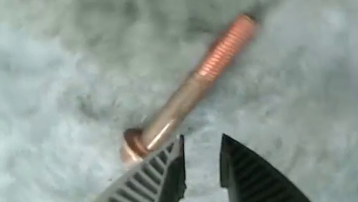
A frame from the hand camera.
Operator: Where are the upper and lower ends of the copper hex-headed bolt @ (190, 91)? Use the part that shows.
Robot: (253, 18) and (127, 165)
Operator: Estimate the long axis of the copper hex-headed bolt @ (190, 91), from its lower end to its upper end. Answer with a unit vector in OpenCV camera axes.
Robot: (0.61, -0.72, -0.32)
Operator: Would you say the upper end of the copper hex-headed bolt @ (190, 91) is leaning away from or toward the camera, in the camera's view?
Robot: Toward
